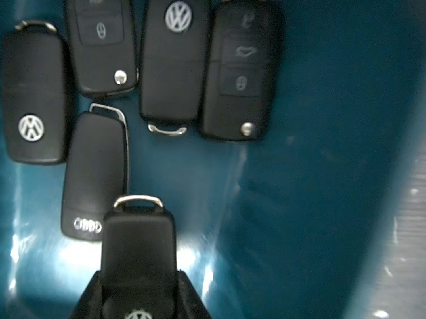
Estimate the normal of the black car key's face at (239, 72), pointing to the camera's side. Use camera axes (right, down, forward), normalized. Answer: (0.32, 0.11, -0.94)
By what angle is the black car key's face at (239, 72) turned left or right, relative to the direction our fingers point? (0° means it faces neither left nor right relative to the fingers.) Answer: 0 degrees
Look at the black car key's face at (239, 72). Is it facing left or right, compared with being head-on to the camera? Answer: Right
